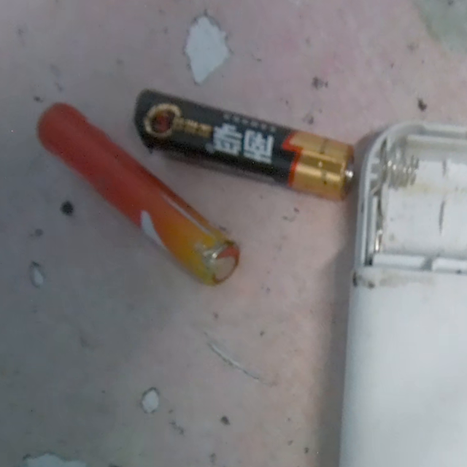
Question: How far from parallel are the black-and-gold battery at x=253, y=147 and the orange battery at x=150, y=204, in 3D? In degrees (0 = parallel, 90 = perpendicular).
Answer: 25°.

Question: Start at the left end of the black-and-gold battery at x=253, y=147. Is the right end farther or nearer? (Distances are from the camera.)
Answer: Nearer.

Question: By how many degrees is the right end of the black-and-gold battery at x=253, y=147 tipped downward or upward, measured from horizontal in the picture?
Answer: Down by 16°.

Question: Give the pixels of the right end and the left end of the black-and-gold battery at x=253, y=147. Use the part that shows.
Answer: x=352, y=176 and x=134, y=113

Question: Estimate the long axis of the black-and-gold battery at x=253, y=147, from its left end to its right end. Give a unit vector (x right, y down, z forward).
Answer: (0.89, 0.19, -0.41)

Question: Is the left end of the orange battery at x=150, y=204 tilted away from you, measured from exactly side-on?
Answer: Yes.

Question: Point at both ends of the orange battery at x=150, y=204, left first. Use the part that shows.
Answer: x=44, y=111 and x=230, y=274

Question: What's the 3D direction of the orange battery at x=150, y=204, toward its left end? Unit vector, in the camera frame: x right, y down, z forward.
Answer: (-0.68, -0.56, 0.47)

